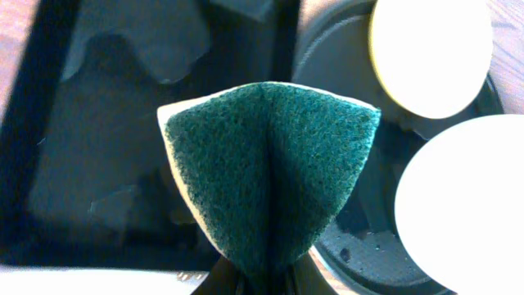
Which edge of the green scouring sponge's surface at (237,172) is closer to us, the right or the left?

left

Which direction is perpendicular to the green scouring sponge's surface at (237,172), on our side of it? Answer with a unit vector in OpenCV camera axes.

x=0.46, y=-0.10, z=-0.88

